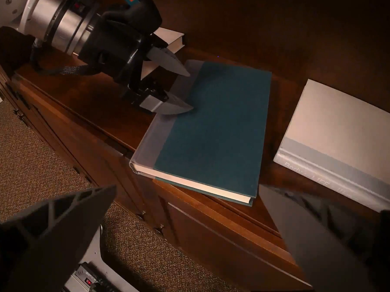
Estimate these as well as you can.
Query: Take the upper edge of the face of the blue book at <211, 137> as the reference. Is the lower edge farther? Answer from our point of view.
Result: No
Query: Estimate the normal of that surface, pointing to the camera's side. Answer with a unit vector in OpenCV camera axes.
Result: (-0.02, -0.57, -0.82)
